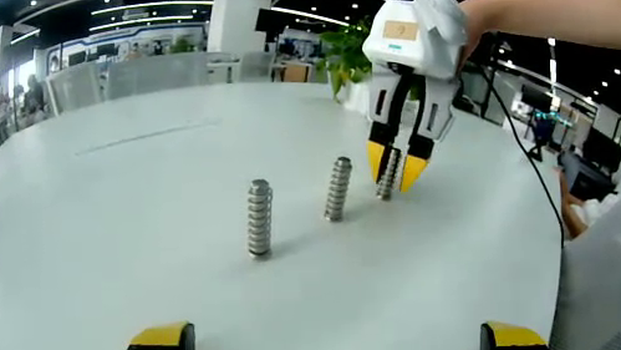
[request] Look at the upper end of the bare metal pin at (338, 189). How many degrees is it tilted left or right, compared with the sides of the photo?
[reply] 12° right.
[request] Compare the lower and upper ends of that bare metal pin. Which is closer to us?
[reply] Upper.
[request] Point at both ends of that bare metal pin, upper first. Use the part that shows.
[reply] (344, 157) and (331, 221)
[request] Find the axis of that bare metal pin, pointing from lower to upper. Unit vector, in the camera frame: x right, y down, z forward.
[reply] [0.13, -0.89, -0.44]
